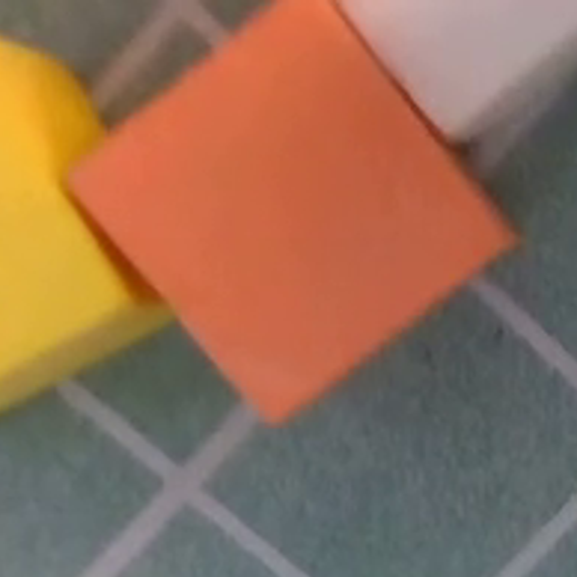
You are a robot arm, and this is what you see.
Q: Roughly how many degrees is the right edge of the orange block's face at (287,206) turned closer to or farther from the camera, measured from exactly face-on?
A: 11 degrees closer.
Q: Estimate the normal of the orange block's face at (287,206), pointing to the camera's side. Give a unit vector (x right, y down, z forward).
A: x=-0.20, y=0.01, z=-0.98
